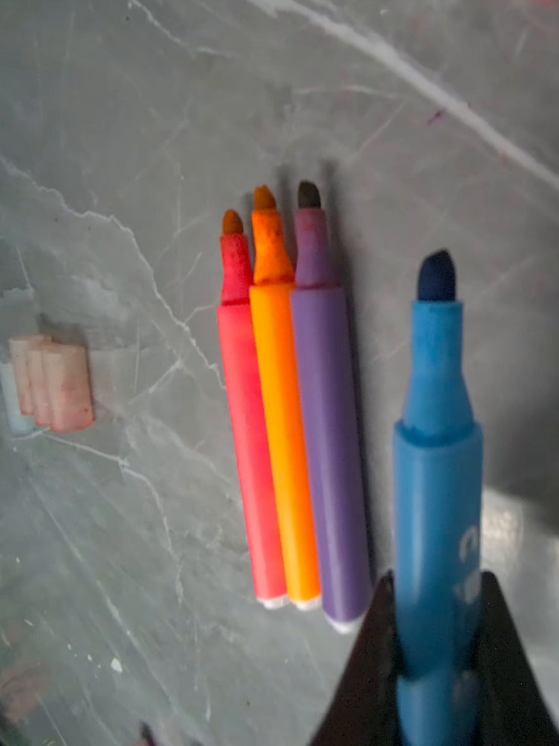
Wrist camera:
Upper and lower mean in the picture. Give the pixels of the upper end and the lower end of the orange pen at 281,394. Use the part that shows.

261,186 and 303,611

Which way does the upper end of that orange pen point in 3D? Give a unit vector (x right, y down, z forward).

[-0.10, -0.98, -0.18]

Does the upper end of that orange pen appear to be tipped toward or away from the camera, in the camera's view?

toward the camera

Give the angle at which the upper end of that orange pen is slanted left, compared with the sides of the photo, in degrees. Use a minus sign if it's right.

6

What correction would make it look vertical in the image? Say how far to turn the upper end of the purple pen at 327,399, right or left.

turn it 5 deg right

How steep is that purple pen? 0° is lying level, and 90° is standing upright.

1 deg

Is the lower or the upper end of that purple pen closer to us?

the upper end

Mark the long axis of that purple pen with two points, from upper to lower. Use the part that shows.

307,181 and 349,632

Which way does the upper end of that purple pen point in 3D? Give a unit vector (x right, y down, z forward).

[-0.12, -0.98, -0.19]

